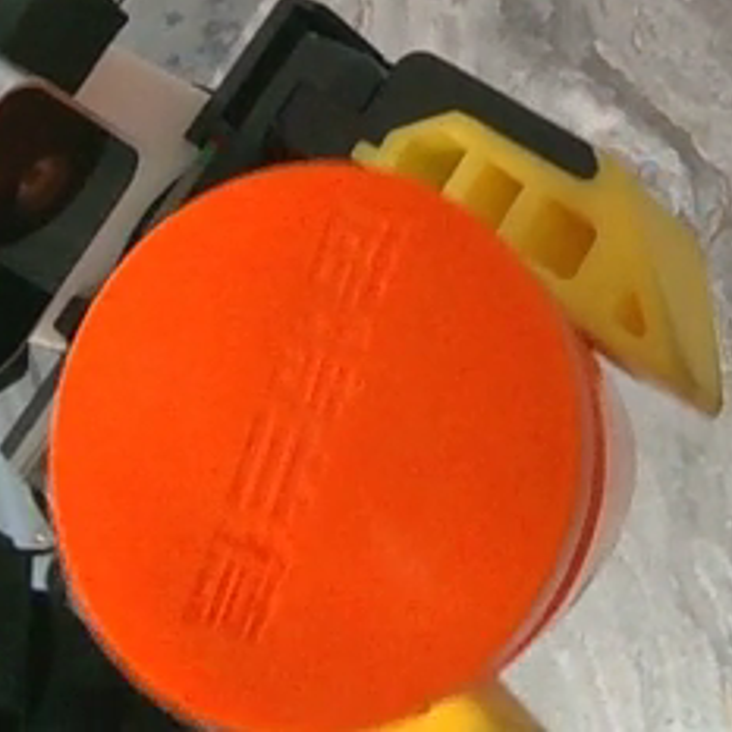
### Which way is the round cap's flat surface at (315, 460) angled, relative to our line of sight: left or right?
Left.

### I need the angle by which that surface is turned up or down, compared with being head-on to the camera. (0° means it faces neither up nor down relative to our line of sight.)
6 degrees down.

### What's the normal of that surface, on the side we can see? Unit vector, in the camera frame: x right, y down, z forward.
x=-0.19, y=0.04, z=-0.98

